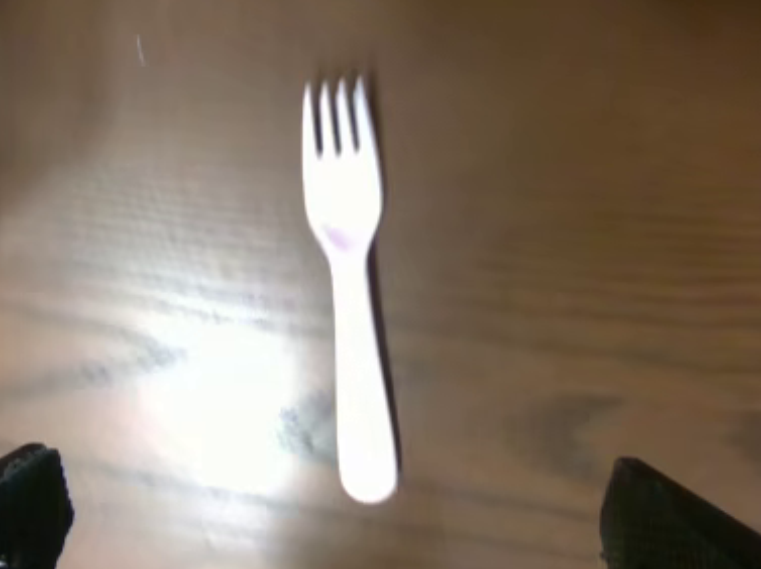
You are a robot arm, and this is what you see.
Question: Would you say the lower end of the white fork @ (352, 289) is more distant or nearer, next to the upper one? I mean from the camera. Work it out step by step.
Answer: Ends: lower (373, 501); upper (331, 82)
Axis, upper to lower (right, down, forward): (0.08, 0.93, 0.37)
Result: More distant.

